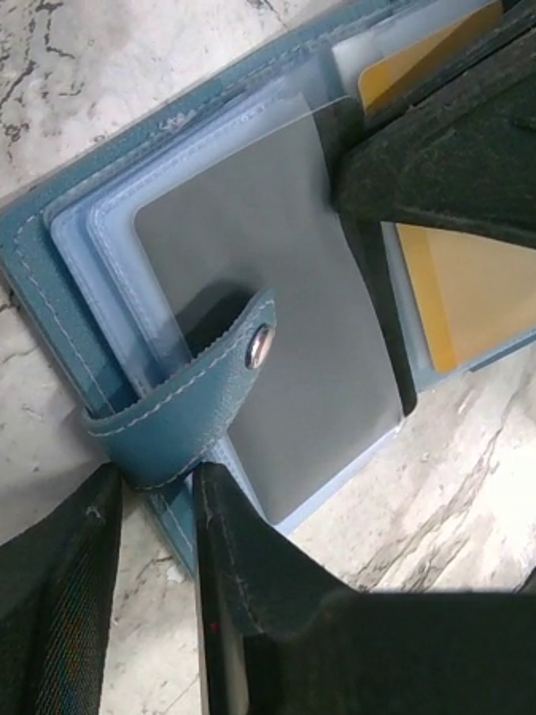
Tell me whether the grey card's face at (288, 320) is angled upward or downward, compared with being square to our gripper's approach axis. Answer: upward
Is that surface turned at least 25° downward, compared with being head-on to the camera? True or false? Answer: false
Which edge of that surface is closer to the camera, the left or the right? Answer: the left edge
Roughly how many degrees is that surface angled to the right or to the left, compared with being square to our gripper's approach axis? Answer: to the right by 32°
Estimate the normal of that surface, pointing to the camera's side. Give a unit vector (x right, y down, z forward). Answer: (0.58, 0.25, -0.78)
